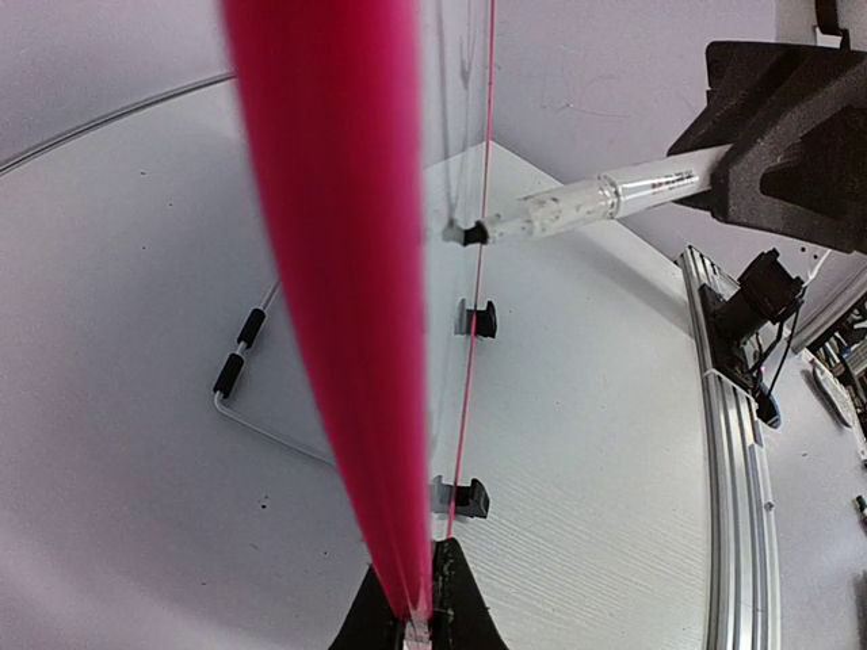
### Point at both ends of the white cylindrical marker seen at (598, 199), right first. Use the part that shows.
(733, 162) and (464, 240)

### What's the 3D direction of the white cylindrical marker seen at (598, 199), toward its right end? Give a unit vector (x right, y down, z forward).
[0.92, -0.34, 0.21]

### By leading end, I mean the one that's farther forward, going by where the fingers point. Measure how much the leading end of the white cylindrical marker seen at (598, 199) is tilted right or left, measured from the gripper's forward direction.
Right by 71°.

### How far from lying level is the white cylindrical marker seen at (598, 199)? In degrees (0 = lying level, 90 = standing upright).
25°.

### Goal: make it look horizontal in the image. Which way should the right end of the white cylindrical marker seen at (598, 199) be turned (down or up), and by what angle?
Turn it down by 16°.

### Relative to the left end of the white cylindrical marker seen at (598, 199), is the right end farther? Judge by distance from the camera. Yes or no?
Yes.

